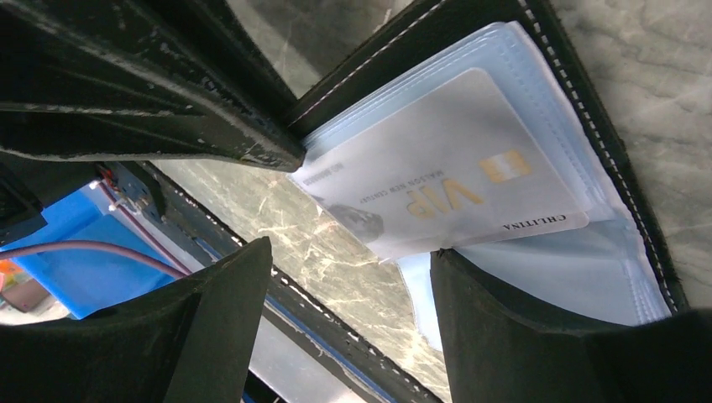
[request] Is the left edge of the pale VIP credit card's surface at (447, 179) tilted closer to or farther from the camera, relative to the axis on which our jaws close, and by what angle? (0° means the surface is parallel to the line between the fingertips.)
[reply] 22 degrees farther from the camera
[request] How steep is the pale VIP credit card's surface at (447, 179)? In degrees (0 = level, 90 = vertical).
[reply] 12 degrees
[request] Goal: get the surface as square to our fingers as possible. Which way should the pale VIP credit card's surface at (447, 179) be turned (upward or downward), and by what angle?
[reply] Turn it 2 degrees upward
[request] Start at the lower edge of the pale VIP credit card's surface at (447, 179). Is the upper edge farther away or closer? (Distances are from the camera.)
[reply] Closer
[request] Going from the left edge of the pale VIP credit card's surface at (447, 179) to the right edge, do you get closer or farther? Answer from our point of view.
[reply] Closer
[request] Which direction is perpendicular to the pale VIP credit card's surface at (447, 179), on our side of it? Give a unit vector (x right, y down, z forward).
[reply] (-0.39, 0.73, -0.56)
